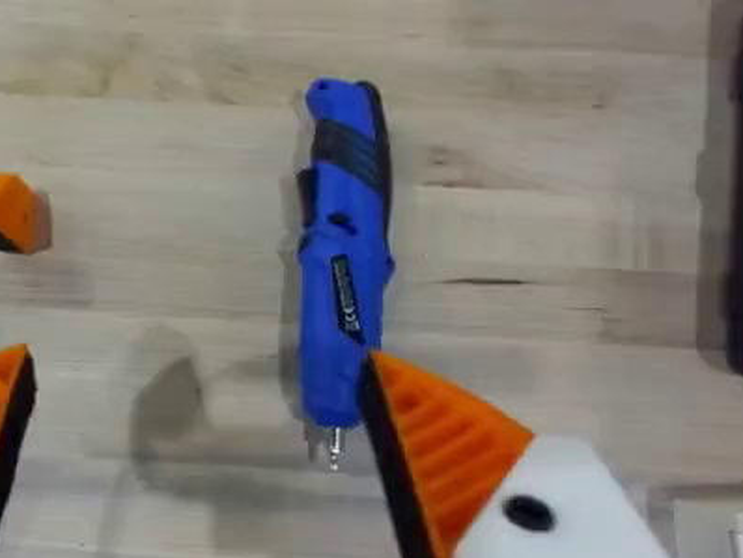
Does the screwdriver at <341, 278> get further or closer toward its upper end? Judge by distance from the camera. further
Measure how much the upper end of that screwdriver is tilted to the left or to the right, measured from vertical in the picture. 5 degrees right
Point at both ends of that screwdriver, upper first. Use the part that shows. <356, 78> and <326, 468>
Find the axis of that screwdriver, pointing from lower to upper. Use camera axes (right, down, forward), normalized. [0.06, -0.97, 0.22]
